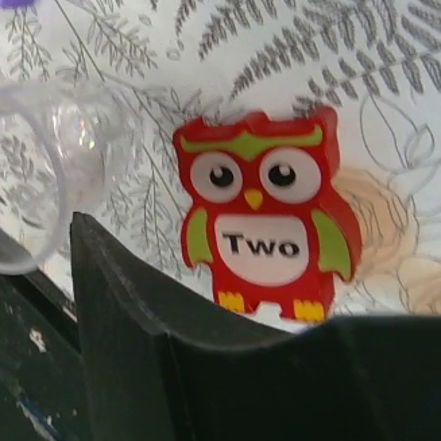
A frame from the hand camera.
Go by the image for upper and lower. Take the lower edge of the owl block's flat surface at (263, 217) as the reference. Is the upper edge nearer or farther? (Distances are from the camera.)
Nearer.

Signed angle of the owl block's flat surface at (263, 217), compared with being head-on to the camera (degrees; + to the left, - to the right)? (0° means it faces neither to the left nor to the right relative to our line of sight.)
16

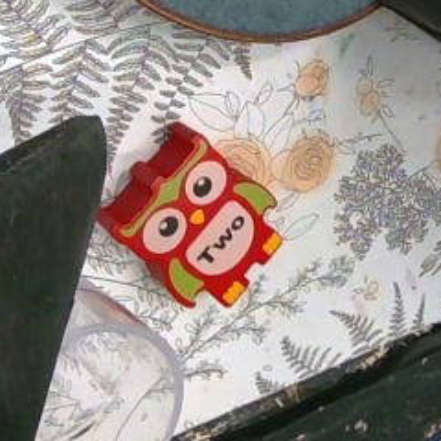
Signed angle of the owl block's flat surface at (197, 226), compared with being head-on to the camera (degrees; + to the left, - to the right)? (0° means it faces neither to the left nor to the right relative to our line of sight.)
-31

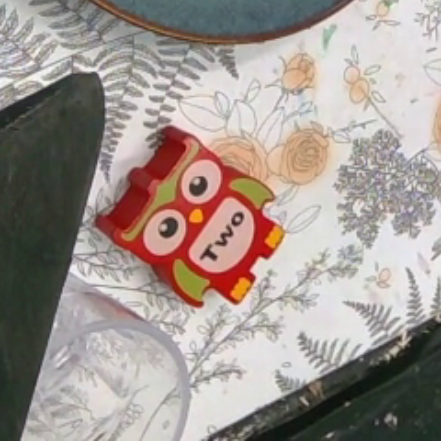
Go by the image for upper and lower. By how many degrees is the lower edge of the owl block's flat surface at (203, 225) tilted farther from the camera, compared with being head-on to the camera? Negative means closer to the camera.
21

